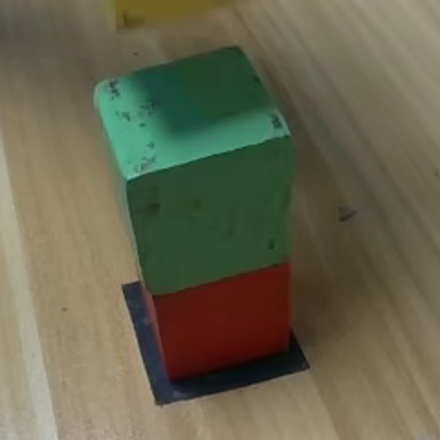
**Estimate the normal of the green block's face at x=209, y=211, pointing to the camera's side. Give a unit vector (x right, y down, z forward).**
x=0.26, y=0.60, z=-0.76

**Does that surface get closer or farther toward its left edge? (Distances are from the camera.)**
closer

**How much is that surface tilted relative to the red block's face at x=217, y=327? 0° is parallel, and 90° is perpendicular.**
2°

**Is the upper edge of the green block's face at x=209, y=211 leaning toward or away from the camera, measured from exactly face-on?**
toward

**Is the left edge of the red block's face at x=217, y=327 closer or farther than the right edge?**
closer

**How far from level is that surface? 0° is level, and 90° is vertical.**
87°

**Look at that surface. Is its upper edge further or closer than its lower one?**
closer

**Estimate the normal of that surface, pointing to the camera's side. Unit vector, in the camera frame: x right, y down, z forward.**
x=0.27, y=0.57, z=-0.77

